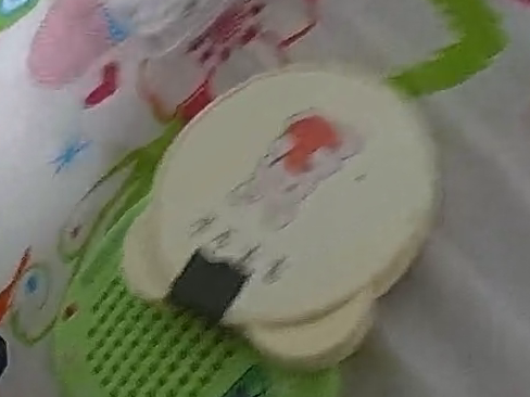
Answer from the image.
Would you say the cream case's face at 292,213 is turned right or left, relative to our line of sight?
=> Left.
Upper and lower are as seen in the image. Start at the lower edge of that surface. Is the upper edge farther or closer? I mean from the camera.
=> Farther.
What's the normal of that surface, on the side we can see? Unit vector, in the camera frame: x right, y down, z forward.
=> (-0.33, -0.50, -0.80)
